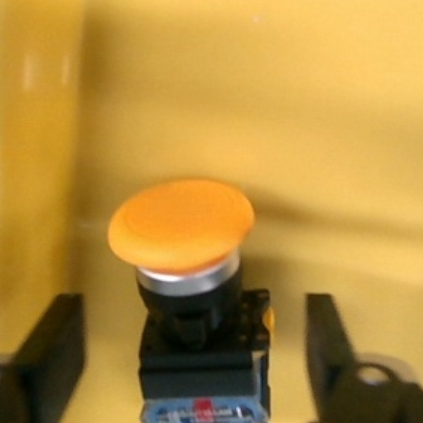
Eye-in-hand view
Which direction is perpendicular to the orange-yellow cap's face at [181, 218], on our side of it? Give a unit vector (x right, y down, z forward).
[-0.05, -0.83, -0.56]

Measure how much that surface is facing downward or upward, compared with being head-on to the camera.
55 deg upward

